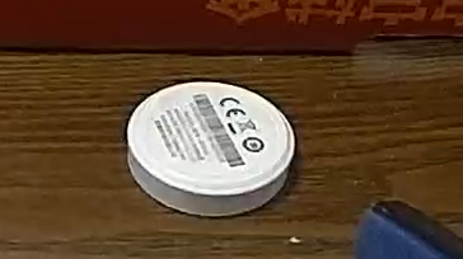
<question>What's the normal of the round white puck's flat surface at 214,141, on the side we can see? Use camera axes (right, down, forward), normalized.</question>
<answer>[0.09, -0.73, -0.68]</answer>
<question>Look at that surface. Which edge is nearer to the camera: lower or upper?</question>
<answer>The lower edge.</answer>
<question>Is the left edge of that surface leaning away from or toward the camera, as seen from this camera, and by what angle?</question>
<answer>7 degrees toward the camera.</answer>
